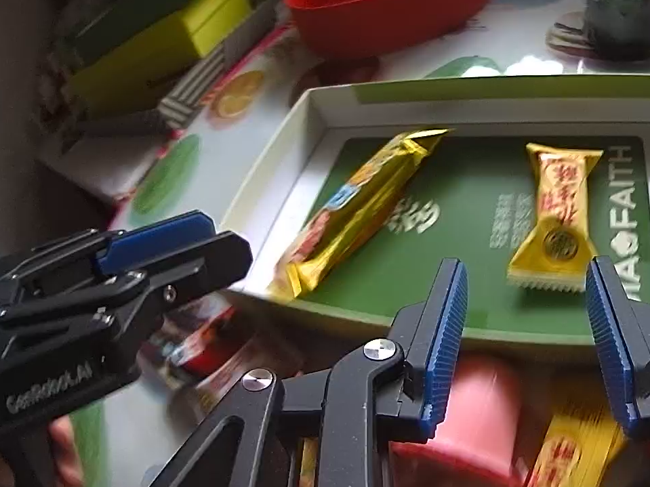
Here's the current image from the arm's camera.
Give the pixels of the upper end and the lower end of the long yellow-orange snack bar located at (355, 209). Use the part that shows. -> (437, 121) and (278, 299)
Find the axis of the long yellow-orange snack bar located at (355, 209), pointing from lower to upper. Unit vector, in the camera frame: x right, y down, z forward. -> (0.66, -0.74, 0.13)
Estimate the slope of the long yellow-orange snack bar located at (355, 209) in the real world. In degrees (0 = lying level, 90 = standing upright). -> 1 degree
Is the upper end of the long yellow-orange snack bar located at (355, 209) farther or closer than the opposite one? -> farther
